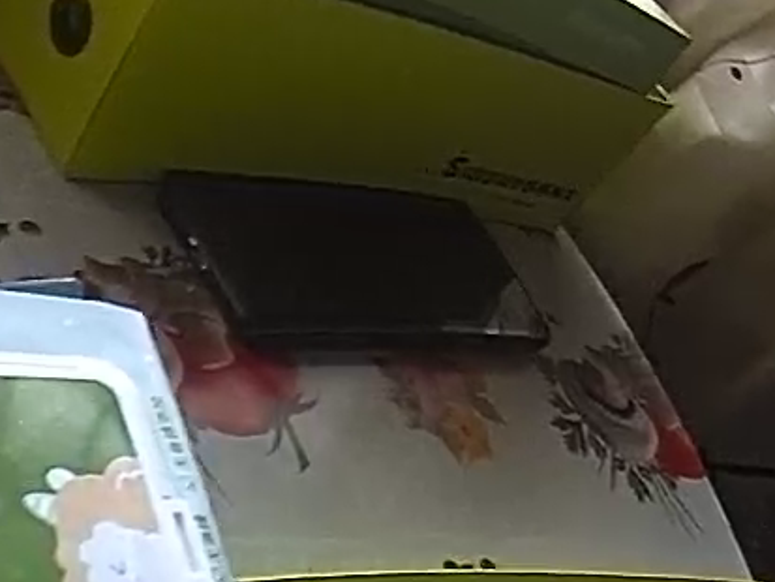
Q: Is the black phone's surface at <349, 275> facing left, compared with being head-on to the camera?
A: no
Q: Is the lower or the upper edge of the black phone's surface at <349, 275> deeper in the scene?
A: the upper edge
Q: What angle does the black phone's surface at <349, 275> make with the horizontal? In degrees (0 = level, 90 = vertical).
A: 1 degree
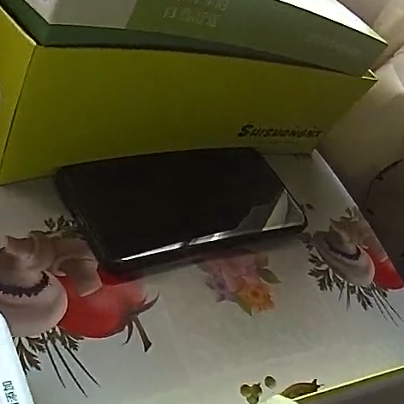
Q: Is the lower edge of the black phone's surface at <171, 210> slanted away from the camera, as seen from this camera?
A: no
